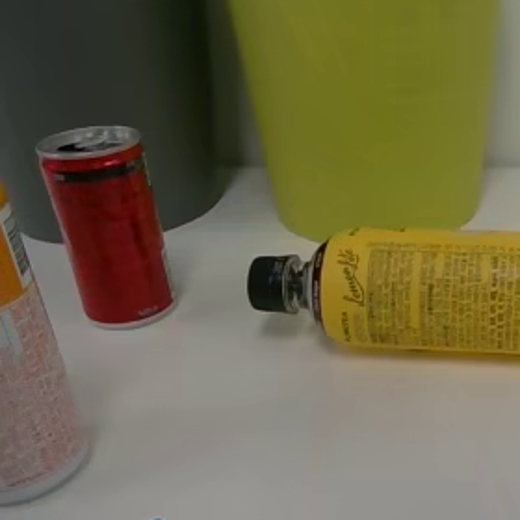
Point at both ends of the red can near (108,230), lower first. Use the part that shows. (132,327) and (82,128)
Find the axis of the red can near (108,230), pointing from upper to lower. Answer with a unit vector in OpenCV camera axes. [0.12, 0.90, 0.41]
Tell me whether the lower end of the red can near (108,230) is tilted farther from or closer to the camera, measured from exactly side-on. farther
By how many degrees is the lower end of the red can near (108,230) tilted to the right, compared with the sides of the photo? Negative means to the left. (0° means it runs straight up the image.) 14
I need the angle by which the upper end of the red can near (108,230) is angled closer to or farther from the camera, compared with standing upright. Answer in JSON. {"direction": "farther", "degrees": 1}
